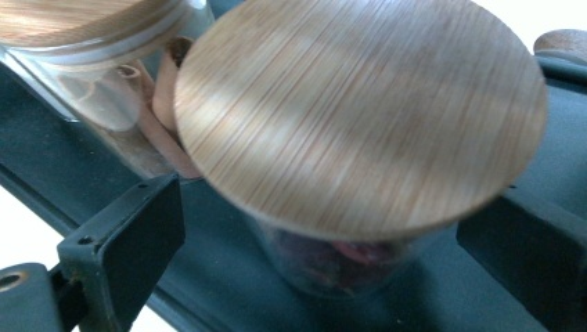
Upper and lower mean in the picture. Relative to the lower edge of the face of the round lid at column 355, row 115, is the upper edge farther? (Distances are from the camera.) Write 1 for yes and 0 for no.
1

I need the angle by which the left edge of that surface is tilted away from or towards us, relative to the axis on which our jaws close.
5° away.

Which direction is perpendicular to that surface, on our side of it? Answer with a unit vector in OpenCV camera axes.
(-0.08, -0.49, -0.87)

